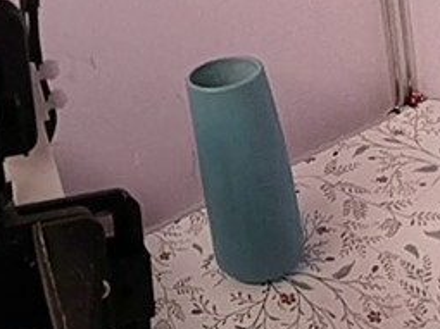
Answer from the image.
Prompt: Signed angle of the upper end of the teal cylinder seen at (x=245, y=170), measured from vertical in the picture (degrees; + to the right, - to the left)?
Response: -10

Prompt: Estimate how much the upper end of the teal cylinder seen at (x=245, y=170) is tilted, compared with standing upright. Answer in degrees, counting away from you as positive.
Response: 4

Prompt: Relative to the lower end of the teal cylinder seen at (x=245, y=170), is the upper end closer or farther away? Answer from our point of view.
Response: Closer

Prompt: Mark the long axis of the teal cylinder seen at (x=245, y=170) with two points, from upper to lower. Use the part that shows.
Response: (x=221, y=58) and (x=262, y=283)

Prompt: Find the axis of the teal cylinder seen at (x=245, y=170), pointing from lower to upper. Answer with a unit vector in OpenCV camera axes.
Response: [-0.18, -0.86, -0.47]

